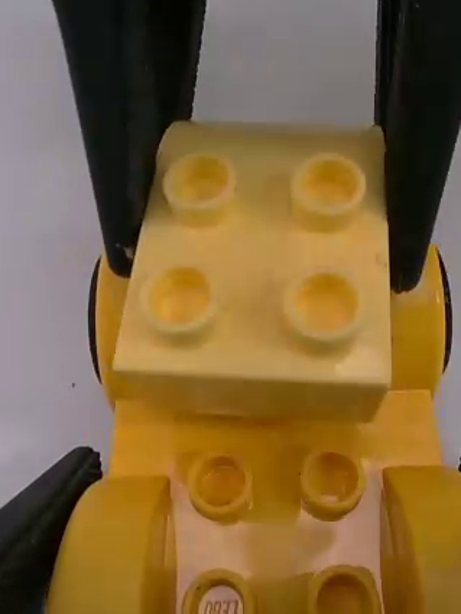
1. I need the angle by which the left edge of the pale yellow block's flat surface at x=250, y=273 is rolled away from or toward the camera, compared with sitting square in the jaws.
0 degrees.
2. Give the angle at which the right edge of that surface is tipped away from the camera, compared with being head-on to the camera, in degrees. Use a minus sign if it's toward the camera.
-3
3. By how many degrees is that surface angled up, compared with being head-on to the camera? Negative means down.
22
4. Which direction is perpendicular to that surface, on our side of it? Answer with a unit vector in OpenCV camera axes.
x=-0.08, y=-0.32, z=-0.95
